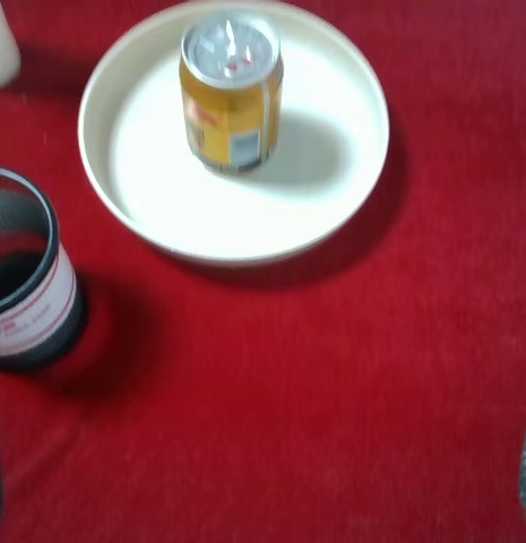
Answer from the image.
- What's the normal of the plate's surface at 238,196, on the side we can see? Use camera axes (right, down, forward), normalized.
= (0.04, -0.42, -0.91)
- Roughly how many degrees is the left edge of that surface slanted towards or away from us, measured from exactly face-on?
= 0 degrees
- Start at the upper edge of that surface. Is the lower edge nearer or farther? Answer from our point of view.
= nearer
